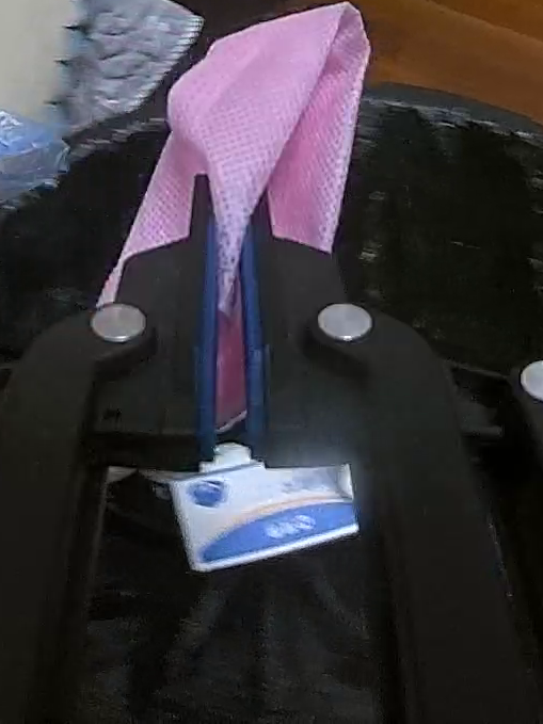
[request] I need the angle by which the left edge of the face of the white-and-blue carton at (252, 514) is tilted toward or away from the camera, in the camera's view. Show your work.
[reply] Normal (right, down, forward): (-0.02, -0.38, -0.93)
Result: 3° away
